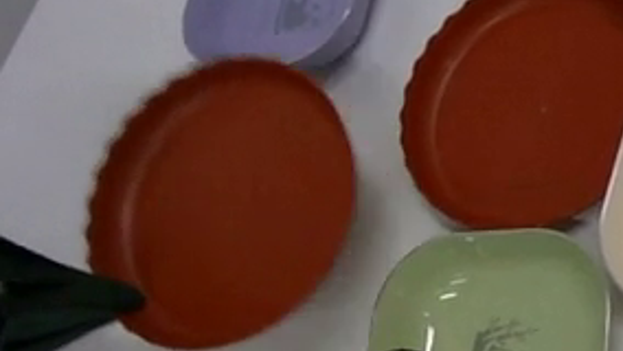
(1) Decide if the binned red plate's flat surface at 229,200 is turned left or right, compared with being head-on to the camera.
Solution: left
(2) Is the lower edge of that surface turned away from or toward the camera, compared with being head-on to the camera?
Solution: toward the camera
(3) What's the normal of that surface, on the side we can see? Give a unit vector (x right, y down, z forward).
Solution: (-0.59, -0.26, -0.77)
